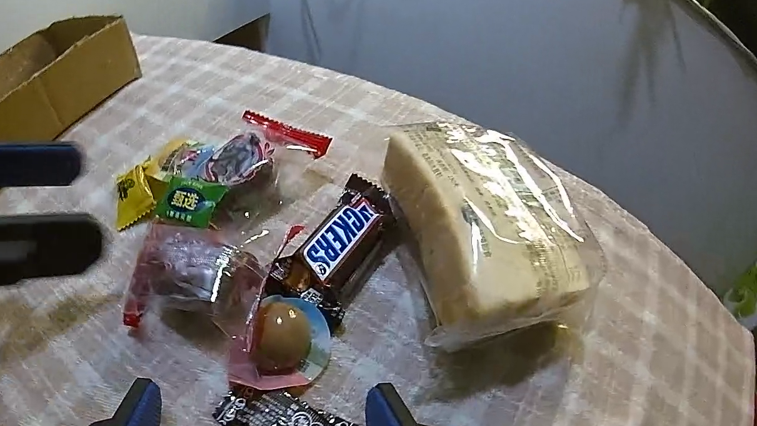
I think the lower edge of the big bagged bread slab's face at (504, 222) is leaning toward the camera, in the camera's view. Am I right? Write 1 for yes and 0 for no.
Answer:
1
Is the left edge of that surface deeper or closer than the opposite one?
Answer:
Closer.
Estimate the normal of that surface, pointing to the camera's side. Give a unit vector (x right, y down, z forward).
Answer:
(0.07, -0.64, -0.76)
